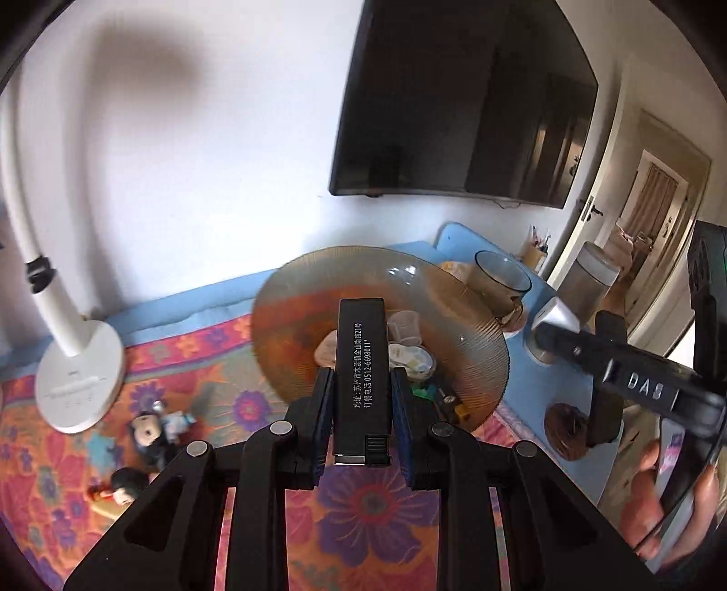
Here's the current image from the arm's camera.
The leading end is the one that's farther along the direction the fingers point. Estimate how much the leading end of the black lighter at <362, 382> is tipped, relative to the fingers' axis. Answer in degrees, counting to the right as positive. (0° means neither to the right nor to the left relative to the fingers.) 2
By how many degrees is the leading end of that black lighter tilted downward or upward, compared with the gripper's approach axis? 36 deg upward.
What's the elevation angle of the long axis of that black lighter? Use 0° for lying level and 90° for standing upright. 12 deg.
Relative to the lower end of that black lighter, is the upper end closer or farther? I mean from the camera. Farther.
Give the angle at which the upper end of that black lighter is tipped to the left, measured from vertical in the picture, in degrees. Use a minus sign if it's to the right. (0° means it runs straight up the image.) -1
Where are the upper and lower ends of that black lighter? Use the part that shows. <364, 297> and <361, 466>
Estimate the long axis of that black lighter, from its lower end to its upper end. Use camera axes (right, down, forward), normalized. [0.01, -0.76, 0.65]
